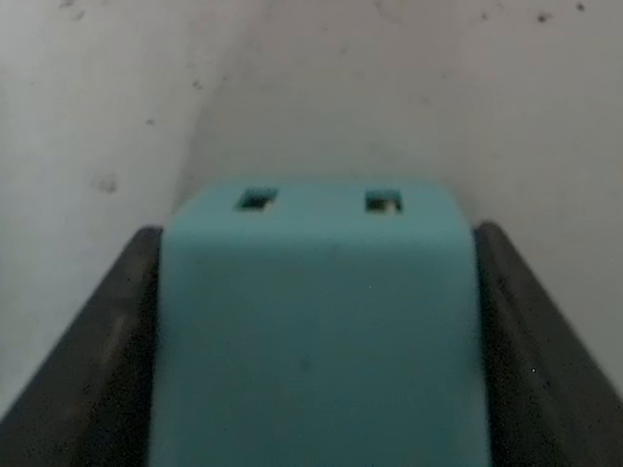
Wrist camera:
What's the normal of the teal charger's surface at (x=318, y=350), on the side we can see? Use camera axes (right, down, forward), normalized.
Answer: x=-0.02, y=0.23, z=-0.97
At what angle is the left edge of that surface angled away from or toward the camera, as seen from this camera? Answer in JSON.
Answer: {"direction": "away", "degrees": 1}
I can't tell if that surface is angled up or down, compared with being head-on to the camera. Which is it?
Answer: down
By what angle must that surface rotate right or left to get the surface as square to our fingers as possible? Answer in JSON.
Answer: {"turn": "right", "degrees": 2}
